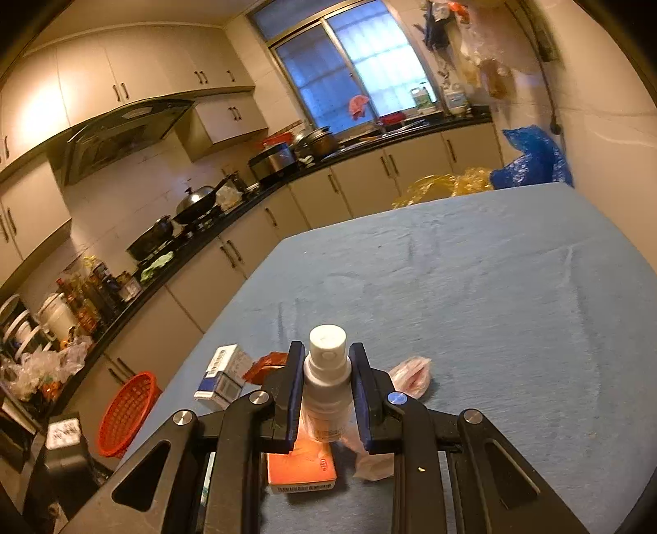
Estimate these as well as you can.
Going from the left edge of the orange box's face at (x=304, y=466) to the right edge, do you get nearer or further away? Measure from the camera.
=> Nearer.
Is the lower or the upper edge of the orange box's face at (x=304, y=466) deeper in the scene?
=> Upper.
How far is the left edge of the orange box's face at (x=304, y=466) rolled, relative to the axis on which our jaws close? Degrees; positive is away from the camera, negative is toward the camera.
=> 9
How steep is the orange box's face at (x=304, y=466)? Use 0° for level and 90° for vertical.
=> 15°.
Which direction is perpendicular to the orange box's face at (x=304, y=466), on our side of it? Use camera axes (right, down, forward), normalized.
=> [-0.15, -0.88, -0.46]
